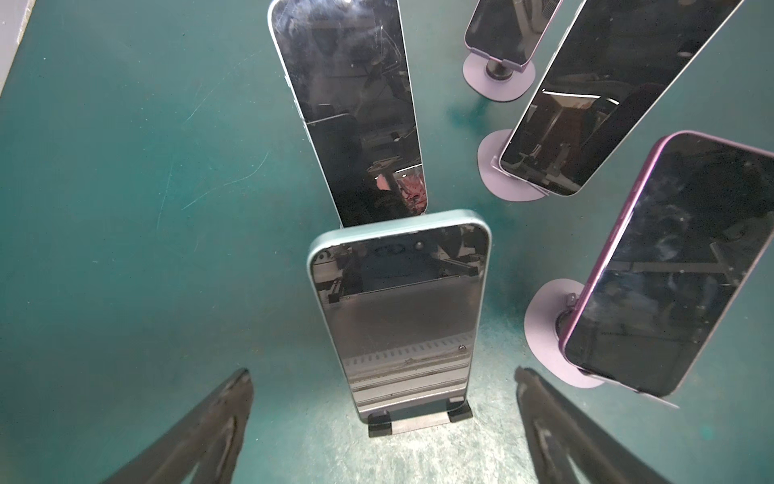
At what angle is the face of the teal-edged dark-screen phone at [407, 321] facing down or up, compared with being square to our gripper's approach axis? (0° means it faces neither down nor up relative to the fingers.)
9° down
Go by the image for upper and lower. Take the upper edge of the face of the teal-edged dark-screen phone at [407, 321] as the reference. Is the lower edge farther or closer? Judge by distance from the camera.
Farther
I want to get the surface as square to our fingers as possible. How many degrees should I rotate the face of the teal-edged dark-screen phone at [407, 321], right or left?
Turn it 7° left
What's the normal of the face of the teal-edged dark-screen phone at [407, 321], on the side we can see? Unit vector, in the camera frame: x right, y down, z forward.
x=0.14, y=0.60, z=-0.78
